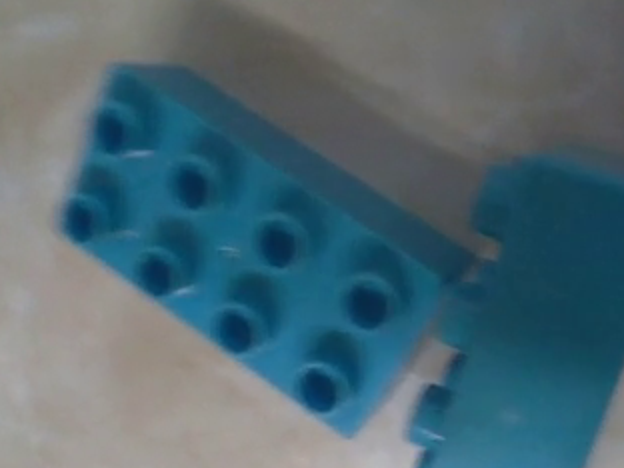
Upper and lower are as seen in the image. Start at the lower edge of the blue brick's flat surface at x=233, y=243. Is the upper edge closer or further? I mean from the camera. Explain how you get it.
Normal (right, down, forward): x=-0.41, y=0.13, z=-0.90
Result: Closer
